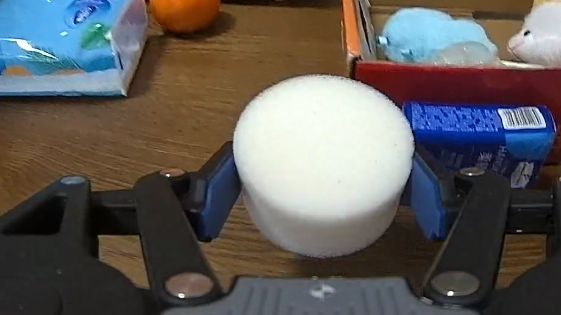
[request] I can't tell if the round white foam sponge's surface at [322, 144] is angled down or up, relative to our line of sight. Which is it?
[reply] Up
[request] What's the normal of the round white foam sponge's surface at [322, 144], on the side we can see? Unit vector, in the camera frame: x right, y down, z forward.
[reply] x=-0.01, y=-0.54, z=-0.84
